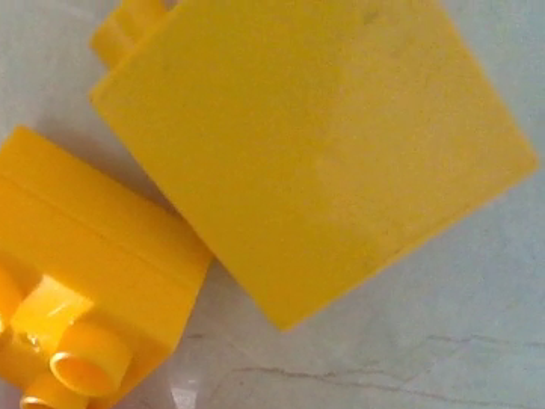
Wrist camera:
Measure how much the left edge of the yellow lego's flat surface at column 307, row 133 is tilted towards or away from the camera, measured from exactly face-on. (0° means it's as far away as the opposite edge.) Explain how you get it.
Normal (right, down, forward): x=0.13, y=0.21, z=-0.97
Result: 10° towards

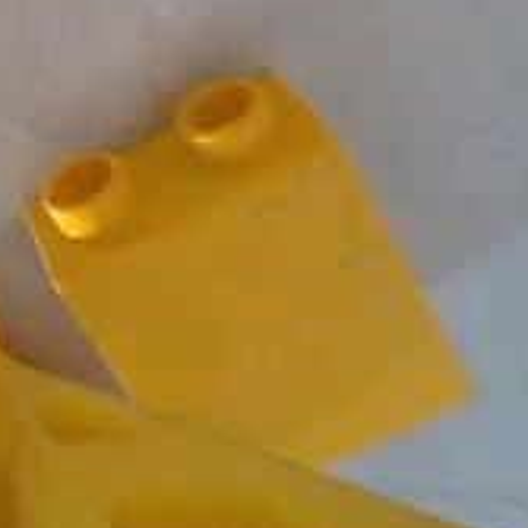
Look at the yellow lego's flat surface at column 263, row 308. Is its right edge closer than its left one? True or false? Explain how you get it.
Normal (right, down, forward): x=0.36, y=0.54, z=-0.76
Result: False

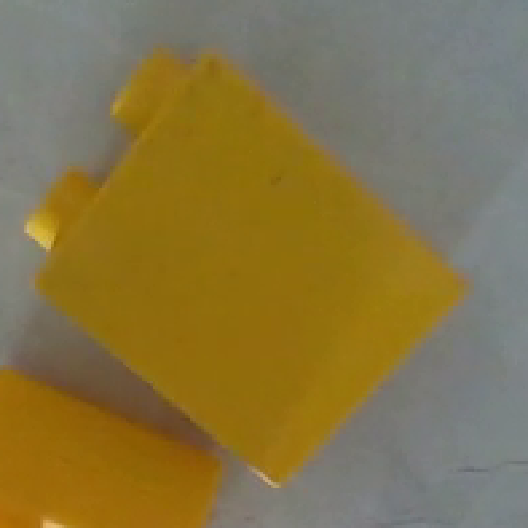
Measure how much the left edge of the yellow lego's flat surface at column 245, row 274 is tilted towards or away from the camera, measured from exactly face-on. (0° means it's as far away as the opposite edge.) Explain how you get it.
Normal (right, down, forward): x=0.03, y=0.10, z=-0.99
Result: 1° towards

